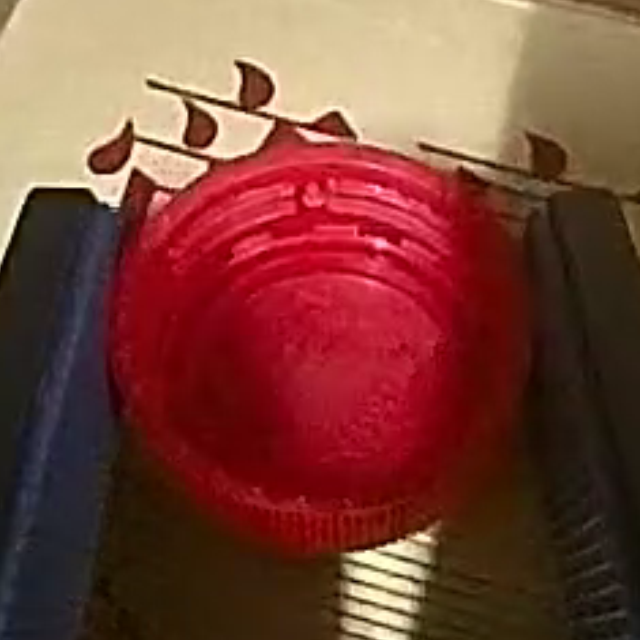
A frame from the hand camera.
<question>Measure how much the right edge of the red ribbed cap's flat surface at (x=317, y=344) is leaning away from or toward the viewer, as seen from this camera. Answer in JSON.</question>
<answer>{"direction": "toward", "degrees": 7}</answer>
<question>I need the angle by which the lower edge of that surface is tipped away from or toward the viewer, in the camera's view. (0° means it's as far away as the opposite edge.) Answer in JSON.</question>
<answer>{"direction": "away", "degrees": 2}</answer>
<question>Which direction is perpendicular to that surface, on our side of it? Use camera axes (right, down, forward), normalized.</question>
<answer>x=-0.11, y=0.02, z=-0.99</answer>
